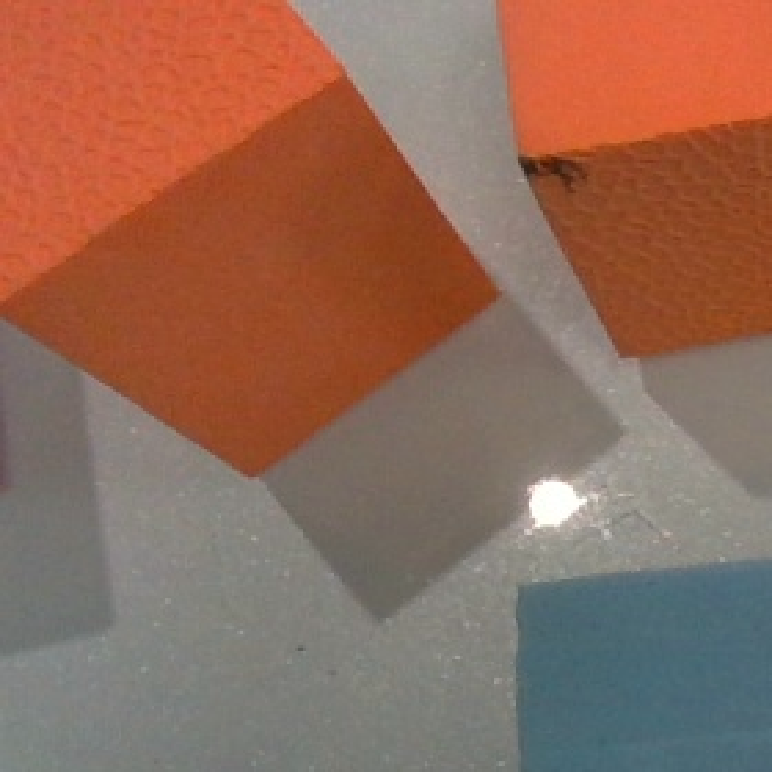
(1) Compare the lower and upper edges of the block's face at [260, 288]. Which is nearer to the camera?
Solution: The upper edge.
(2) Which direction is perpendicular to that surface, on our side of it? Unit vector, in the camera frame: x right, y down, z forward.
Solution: (0.49, 0.66, -0.56)
